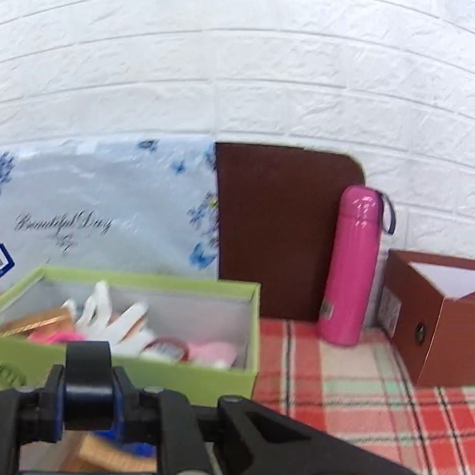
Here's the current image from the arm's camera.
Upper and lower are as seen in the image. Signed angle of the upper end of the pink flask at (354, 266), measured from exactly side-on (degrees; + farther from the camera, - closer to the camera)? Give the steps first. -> Ends: upper (363, 186); lower (336, 344)
Axis, lower to upper (right, down, forward): x=0.14, y=-0.99, z=-0.06
Result: -5
